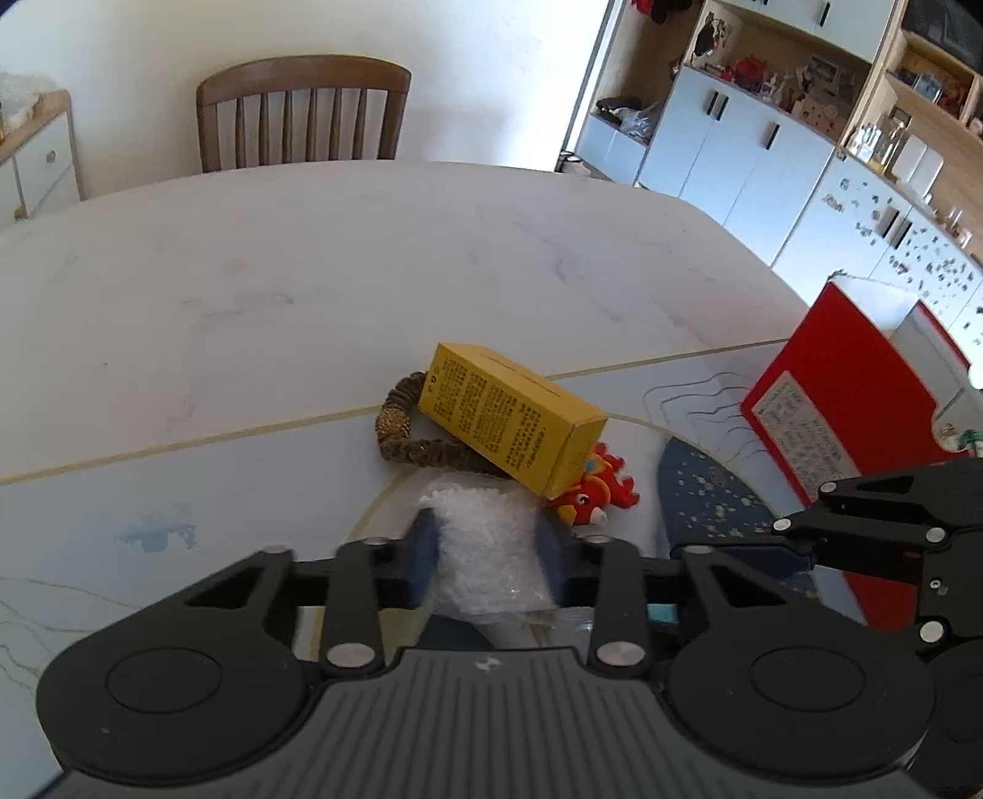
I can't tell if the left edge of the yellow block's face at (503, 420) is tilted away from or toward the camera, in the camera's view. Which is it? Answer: Away from the camera.
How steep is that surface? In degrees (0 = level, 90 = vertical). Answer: 62°.
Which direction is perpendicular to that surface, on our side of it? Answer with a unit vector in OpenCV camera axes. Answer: (-0.57, -0.01, -0.82)
